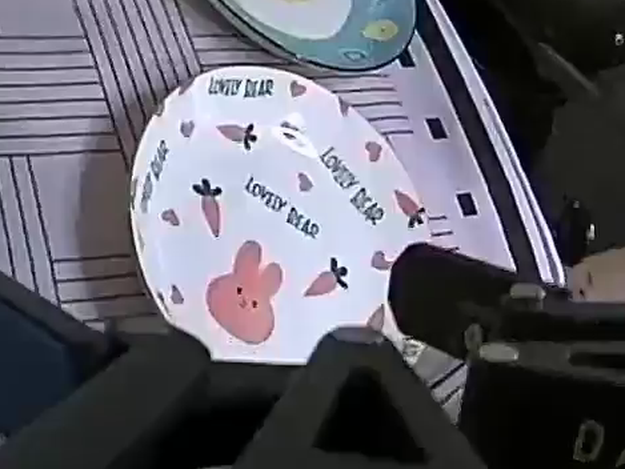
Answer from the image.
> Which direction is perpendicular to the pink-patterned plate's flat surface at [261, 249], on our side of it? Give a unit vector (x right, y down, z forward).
(0.53, -0.46, -0.72)
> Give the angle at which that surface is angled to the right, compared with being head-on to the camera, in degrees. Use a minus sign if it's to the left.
33
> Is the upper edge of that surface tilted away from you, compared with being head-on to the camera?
Yes
